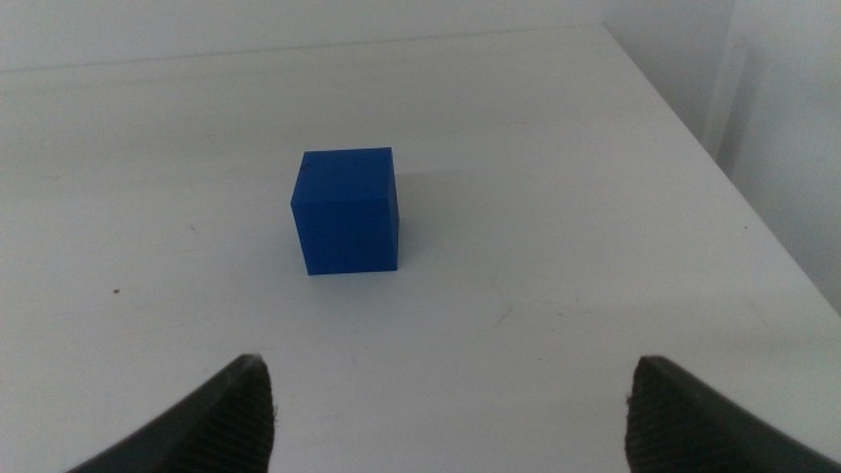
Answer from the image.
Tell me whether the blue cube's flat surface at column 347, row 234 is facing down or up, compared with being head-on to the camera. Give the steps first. Normal (right, down, forward): (0.05, 0.66, -0.75)
Result: down
